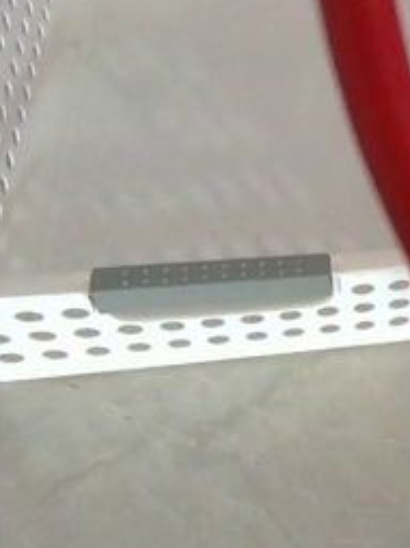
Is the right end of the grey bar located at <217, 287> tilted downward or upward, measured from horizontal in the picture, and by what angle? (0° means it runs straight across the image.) up by 4°
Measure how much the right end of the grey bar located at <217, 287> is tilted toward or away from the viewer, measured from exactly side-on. toward by 6°
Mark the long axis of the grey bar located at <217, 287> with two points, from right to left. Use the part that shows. <332, 278> and <89, 297>
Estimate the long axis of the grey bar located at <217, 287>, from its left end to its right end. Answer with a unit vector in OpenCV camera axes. (0.99, -0.07, -0.11)
